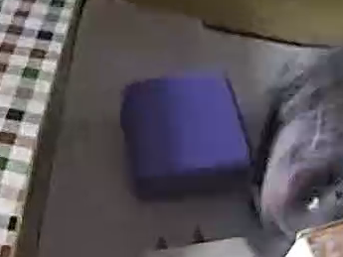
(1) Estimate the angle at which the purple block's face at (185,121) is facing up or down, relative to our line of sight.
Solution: 33° up
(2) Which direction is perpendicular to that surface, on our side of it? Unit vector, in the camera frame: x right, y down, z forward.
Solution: x=0.08, y=-0.53, z=-0.84
